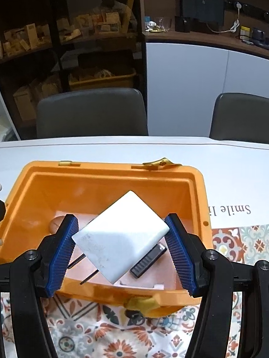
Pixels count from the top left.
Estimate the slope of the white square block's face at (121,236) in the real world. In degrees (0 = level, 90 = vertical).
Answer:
15°.
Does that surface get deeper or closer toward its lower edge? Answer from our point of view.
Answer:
Closer.
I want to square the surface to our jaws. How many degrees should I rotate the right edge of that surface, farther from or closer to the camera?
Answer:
0°.
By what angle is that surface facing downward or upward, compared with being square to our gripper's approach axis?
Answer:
43° upward.
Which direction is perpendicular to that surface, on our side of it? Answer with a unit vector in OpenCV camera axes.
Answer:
(0.07, -0.44, -0.90)
